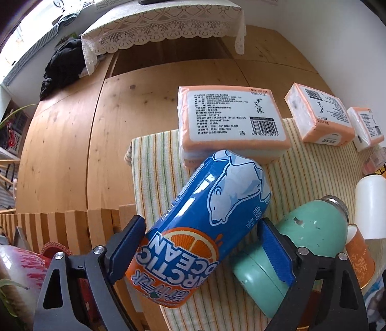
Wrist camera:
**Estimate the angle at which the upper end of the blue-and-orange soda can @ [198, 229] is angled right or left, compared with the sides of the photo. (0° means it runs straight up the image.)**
right by 37 degrees

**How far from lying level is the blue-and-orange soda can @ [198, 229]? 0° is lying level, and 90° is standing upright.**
0 degrees

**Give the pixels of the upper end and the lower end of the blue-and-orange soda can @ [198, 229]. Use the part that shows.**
[248, 157] and [144, 295]

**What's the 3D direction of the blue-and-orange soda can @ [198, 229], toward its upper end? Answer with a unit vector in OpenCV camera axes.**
[0.60, -0.76, 0.25]

